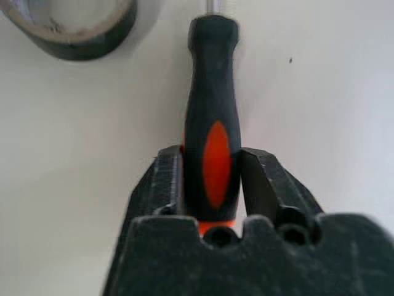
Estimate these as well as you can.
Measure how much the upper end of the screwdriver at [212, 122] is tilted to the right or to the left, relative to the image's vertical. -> 0°
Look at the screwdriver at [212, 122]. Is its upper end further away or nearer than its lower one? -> further away
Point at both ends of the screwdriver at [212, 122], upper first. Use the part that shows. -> [213, 0] and [211, 234]
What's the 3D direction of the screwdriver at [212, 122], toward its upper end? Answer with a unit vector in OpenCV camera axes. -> x=0.02, y=-0.99, z=0.14
